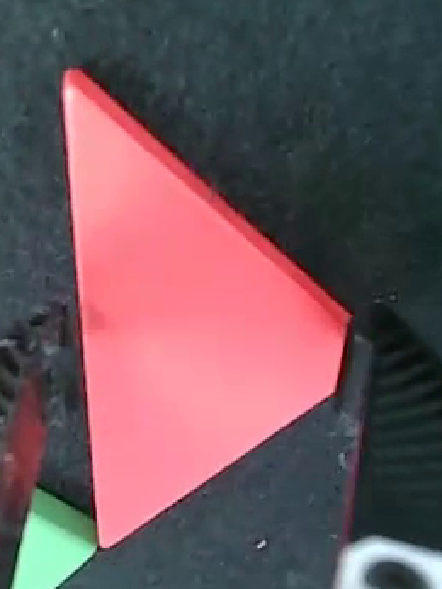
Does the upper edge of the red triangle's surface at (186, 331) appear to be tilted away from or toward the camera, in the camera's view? toward the camera
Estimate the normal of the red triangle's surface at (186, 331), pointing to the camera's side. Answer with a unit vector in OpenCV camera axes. x=0.01, y=0.52, z=-0.86
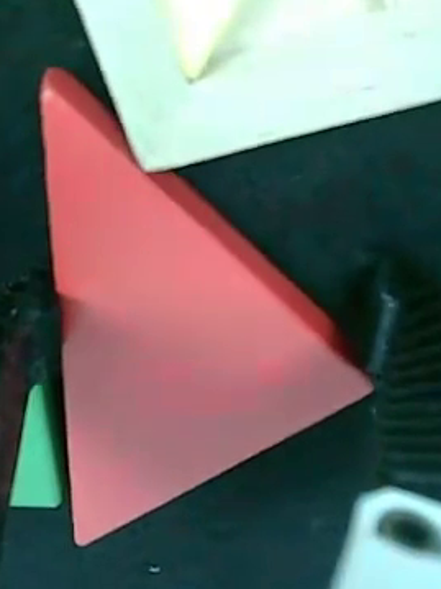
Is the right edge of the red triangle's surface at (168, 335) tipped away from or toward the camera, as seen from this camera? toward the camera
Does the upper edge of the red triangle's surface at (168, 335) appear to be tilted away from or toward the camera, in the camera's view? toward the camera
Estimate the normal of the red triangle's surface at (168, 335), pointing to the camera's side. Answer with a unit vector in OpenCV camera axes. x=-0.08, y=0.61, z=-0.79
